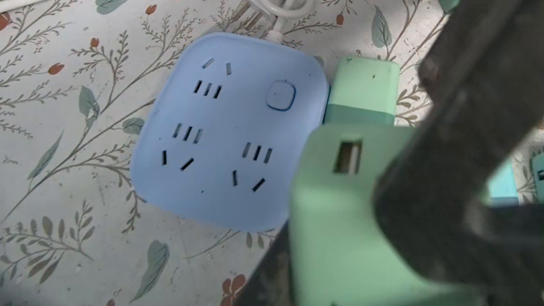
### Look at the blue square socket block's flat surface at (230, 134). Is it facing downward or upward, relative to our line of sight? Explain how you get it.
Normal (right, down, forward): x=-0.27, y=-0.15, z=-0.95
Result: Up

